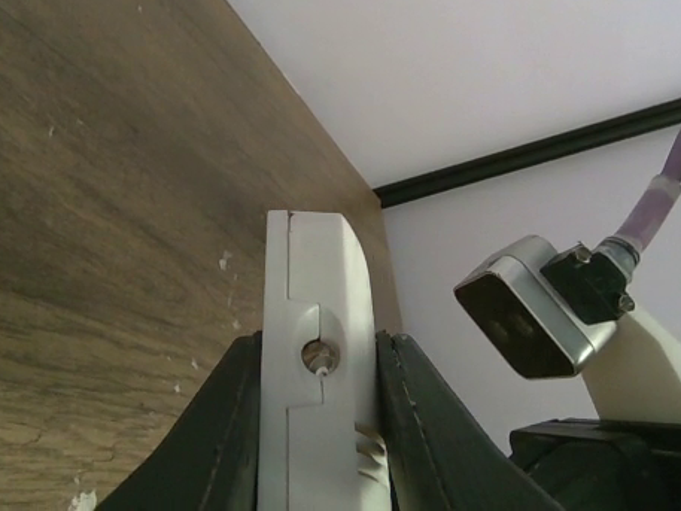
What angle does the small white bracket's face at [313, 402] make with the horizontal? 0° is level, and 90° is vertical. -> 67 degrees
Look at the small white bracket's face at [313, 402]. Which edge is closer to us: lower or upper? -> lower
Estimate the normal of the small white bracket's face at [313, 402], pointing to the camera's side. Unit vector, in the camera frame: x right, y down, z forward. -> (0.02, -0.38, -0.92)
